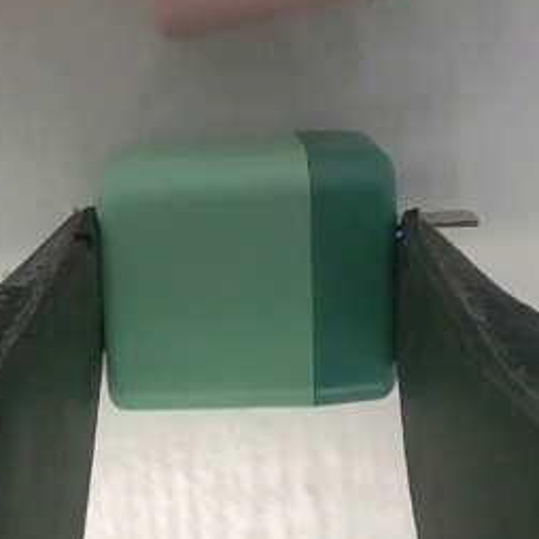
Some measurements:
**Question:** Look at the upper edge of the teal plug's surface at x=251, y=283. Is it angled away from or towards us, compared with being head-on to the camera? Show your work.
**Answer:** Normal (right, down, forward): x=0.08, y=0.28, z=-0.96
Result: Towards us

